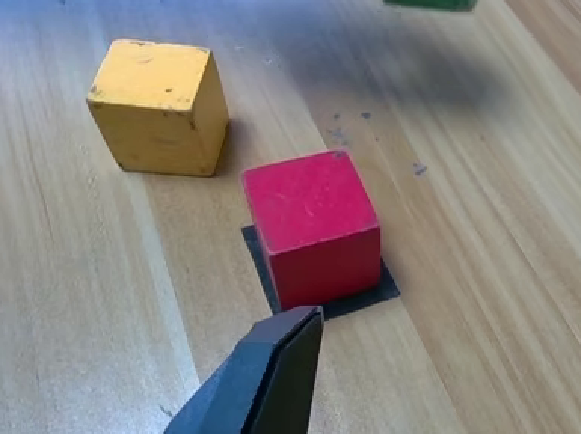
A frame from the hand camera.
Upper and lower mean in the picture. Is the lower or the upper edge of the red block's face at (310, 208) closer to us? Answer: lower
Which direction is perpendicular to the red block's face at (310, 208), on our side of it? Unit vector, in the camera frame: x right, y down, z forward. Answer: x=-0.11, y=-0.62, z=-0.78
